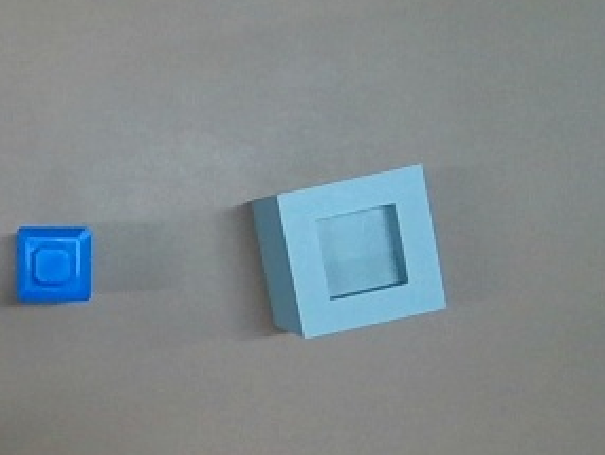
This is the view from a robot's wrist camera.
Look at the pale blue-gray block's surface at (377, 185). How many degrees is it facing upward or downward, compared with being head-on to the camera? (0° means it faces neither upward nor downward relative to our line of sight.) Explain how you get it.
Normal (right, down, forward): x=0.27, y=-0.05, z=-0.96
Result: 6 degrees upward
